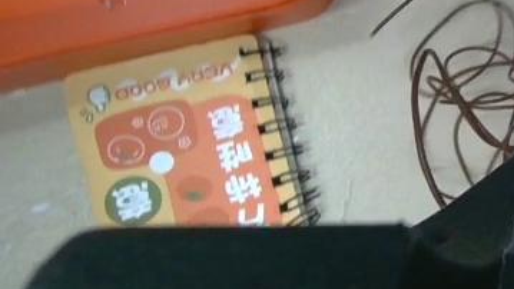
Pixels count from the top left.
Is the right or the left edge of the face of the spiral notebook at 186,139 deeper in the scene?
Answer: The left edge.
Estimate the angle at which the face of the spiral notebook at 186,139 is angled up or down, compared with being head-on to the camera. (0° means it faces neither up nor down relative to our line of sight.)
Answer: Down by 5 deg.
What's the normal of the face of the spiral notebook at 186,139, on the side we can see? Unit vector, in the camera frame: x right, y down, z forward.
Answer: (-0.28, 0.10, -0.96)
